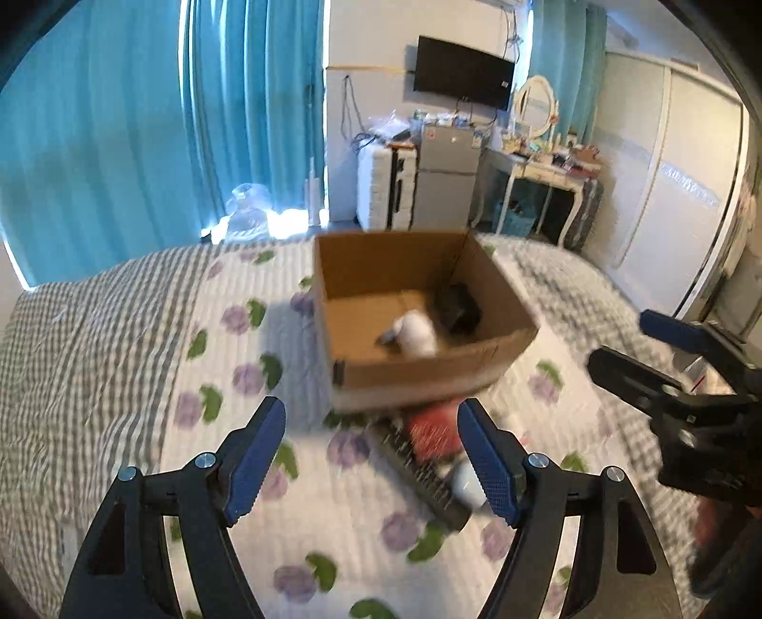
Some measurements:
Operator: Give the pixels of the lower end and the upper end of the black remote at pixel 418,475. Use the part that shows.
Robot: 464,526 and 373,422
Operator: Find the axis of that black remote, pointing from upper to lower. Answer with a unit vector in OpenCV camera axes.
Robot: x=0.63, y=0.68, z=-0.38
